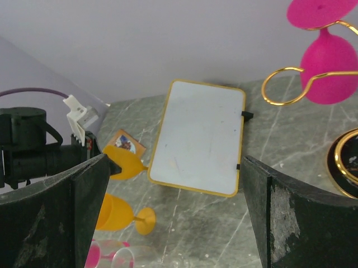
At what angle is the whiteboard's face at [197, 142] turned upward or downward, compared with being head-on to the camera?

22 deg up.

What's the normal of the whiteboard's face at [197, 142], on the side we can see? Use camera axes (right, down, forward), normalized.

(0.00, -0.41, -0.91)

